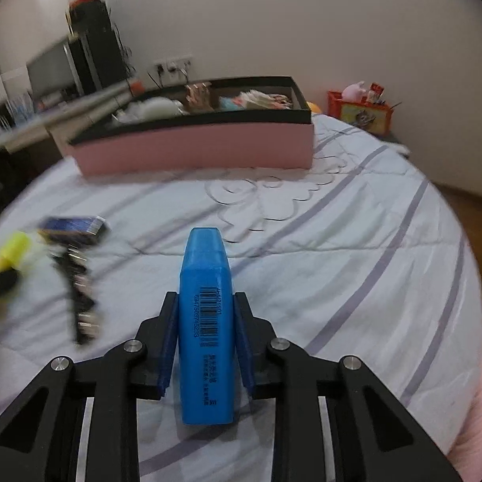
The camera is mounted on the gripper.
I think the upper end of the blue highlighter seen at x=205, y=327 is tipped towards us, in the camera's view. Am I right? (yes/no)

no

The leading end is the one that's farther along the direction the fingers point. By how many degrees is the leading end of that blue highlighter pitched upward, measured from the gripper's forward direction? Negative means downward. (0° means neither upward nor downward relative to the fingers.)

42

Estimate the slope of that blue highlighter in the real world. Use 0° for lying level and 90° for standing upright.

12°

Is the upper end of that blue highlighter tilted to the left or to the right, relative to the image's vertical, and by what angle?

3° to the left

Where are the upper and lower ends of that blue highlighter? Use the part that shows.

x=200, y=227 and x=210, y=424

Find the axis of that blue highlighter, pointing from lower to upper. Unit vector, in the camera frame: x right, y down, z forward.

(-0.13, -0.84, 0.53)

